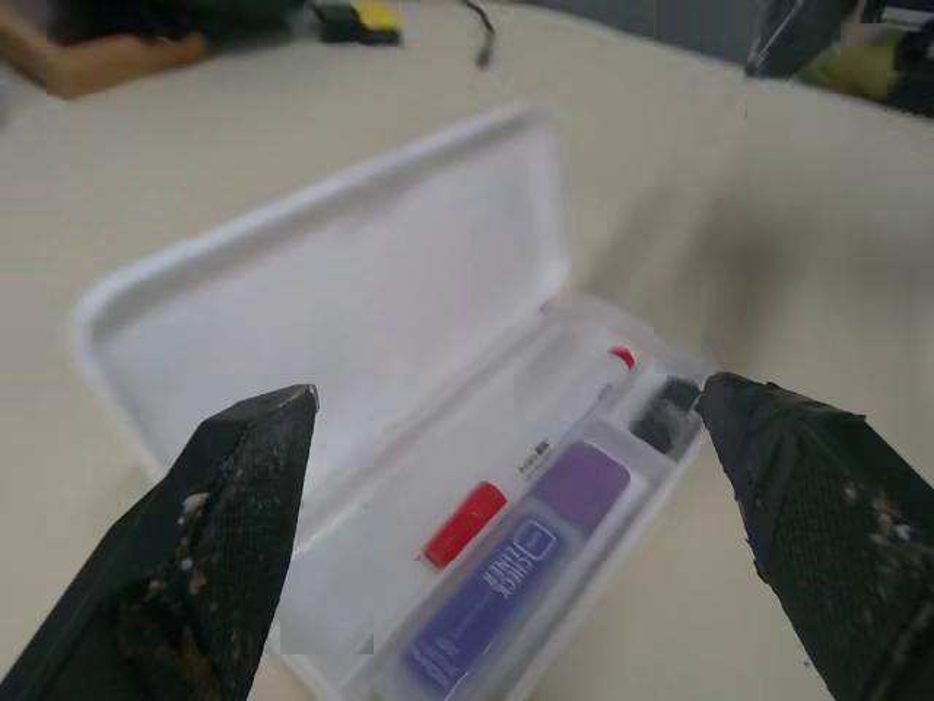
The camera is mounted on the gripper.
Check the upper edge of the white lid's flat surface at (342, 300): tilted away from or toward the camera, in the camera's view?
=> Toward the camera
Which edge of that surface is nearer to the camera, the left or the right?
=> The left edge
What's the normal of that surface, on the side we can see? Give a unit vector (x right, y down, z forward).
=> x=0.73, y=0.23, z=-0.64
